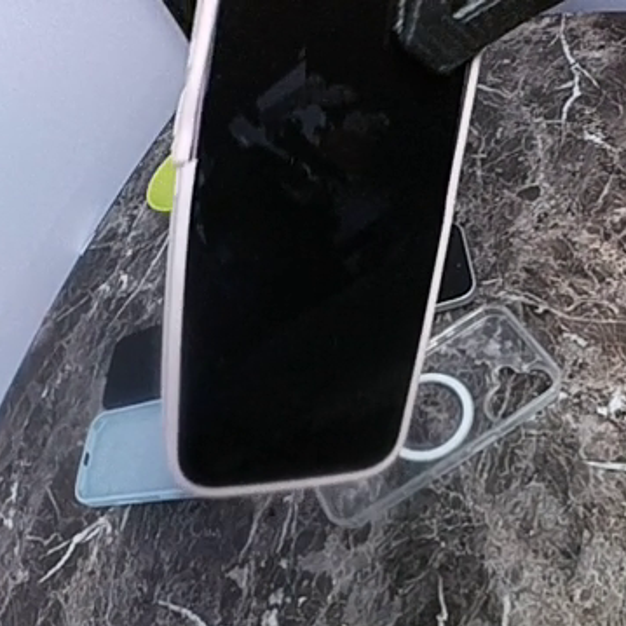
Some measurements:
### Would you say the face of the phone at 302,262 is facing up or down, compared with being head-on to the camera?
Down

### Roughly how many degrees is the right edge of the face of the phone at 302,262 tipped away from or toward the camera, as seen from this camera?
Away by 20°

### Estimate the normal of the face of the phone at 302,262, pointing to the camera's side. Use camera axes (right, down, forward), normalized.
(0.35, 0.26, -0.90)

